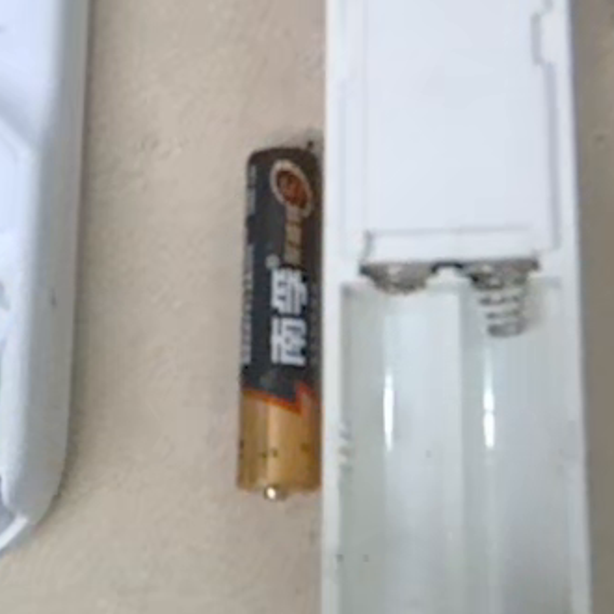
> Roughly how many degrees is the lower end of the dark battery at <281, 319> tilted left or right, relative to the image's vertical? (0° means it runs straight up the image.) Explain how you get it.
Ends: lower <276, 499>; upper <285, 141>
Result: left by 1 deg
